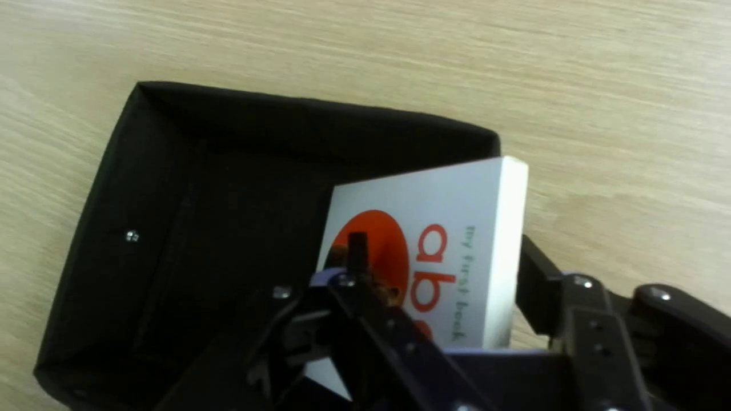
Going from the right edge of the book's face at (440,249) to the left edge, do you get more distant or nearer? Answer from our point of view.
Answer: more distant
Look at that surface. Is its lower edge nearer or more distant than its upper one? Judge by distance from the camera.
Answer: nearer
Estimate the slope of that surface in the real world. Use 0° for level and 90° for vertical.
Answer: 42°
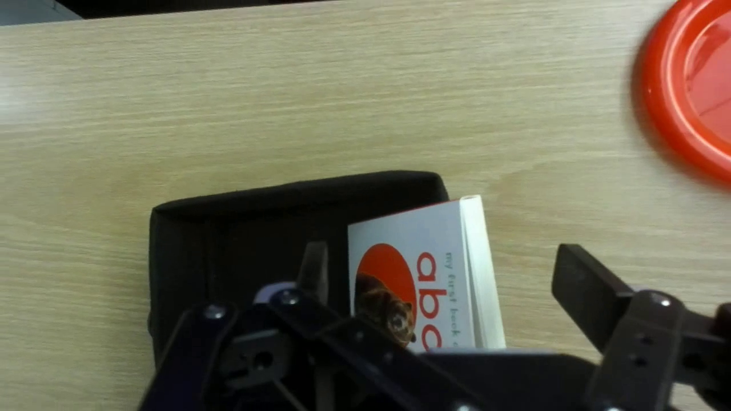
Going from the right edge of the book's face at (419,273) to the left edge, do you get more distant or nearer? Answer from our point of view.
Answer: more distant
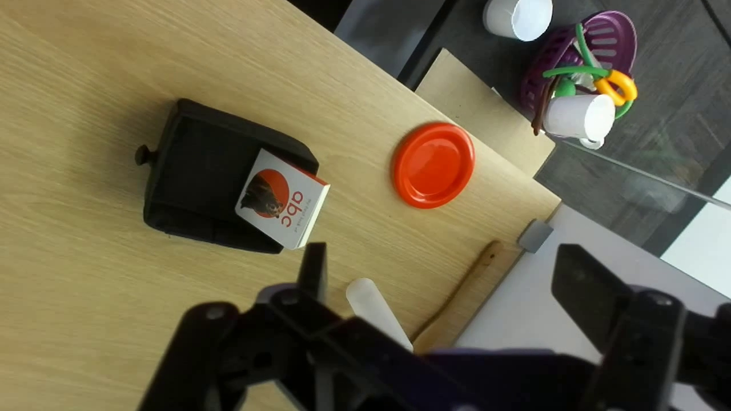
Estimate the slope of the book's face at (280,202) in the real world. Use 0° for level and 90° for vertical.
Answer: 51°
